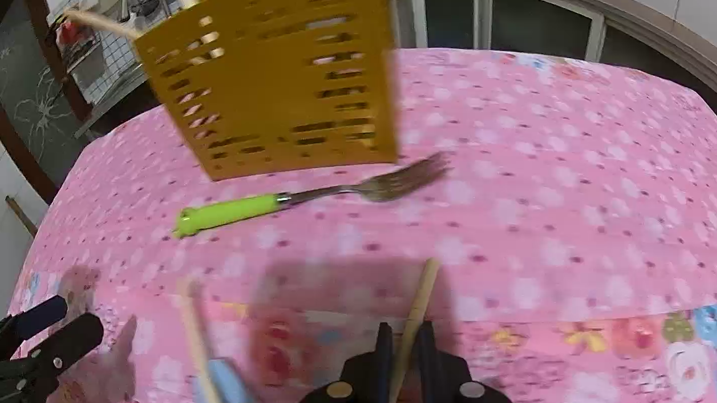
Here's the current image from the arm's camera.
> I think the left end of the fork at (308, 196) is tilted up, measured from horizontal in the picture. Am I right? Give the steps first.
Ends: left (171, 225); right (449, 177)
Result: Nope.
